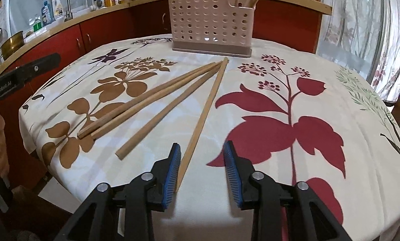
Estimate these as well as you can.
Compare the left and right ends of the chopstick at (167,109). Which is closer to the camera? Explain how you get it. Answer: Ends: right (220,64); left (117,157)
Axis, left to right (right, down, forward): [0.50, -0.60, 0.62]
Result: Left.
